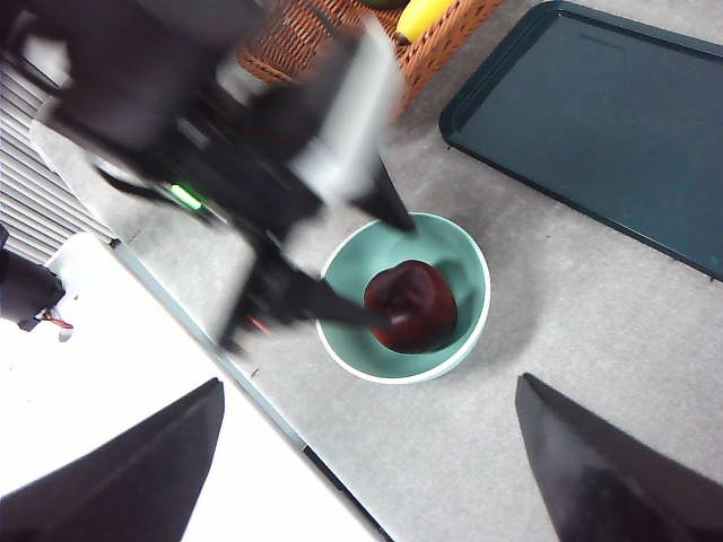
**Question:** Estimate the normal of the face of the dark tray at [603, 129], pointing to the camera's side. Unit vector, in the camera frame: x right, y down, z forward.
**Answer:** (-0.37, -0.40, -0.84)

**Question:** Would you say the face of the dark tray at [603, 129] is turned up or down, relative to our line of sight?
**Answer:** Up.

